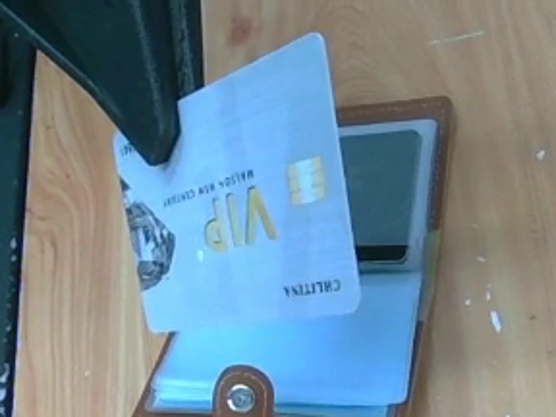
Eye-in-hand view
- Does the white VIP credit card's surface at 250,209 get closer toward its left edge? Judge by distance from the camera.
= no
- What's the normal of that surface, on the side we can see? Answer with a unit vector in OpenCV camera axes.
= [-0.72, 0.08, -0.69]
